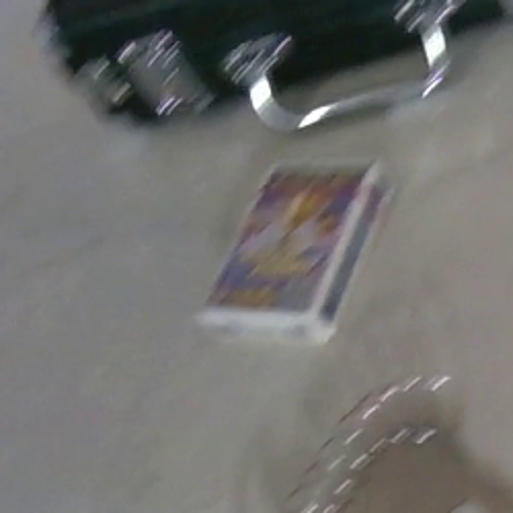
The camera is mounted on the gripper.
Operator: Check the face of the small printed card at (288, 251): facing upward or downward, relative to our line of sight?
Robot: Upward.
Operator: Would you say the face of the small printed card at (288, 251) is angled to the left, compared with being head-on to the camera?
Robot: Yes.
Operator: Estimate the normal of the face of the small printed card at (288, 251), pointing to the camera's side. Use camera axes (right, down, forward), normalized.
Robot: x=-0.51, y=-0.60, z=-0.62
